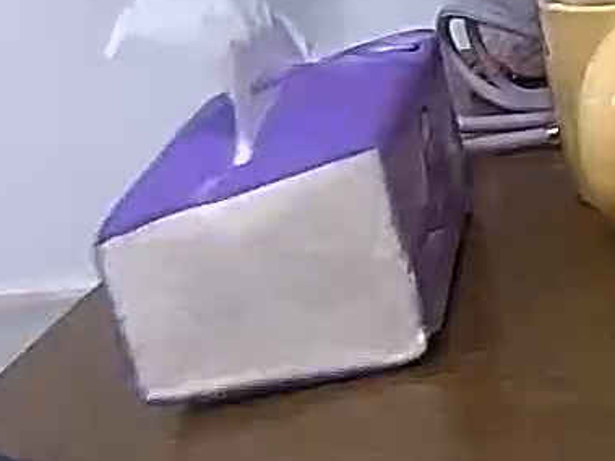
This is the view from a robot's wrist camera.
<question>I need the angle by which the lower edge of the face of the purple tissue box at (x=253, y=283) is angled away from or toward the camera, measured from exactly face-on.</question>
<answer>26 deg away</answer>
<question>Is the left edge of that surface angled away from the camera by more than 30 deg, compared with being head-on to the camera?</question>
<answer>no</answer>
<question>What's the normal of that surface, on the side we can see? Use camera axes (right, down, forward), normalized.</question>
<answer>(-0.21, 0.39, -0.90)</answer>
